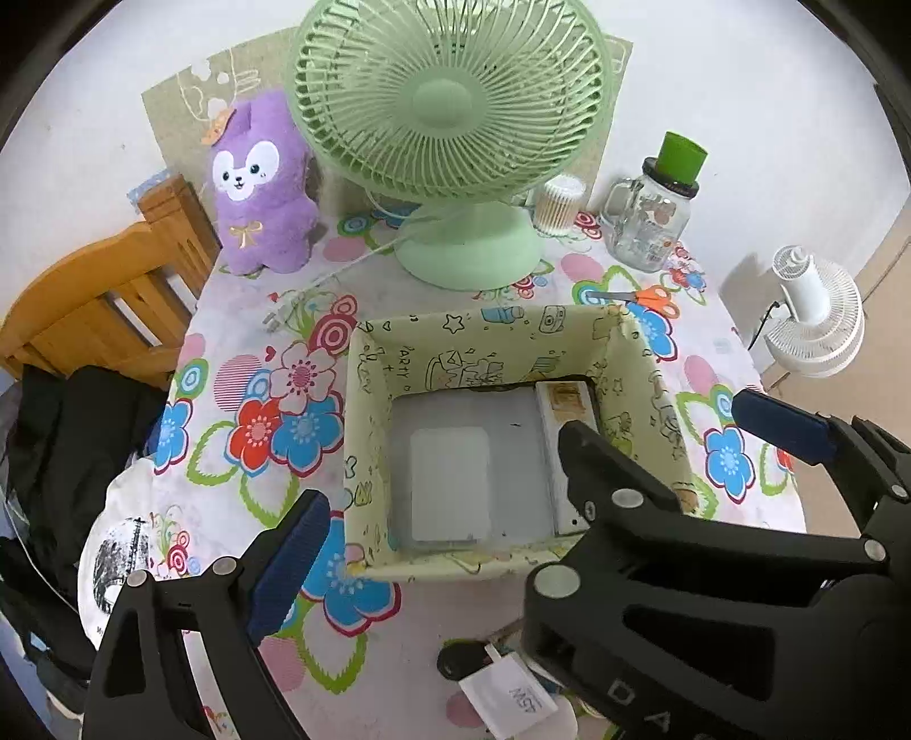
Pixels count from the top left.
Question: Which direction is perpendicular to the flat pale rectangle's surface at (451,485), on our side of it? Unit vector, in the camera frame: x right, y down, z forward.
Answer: (-0.05, -0.53, -0.85)

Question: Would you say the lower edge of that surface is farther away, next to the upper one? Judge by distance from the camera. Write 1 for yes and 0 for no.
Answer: 0

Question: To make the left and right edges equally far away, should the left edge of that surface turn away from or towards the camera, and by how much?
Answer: turn it towards the camera by 3 degrees

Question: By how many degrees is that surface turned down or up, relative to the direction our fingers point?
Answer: up by 43 degrees

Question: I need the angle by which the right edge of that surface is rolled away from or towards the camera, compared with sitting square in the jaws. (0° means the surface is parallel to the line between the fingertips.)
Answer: towards by 3 degrees

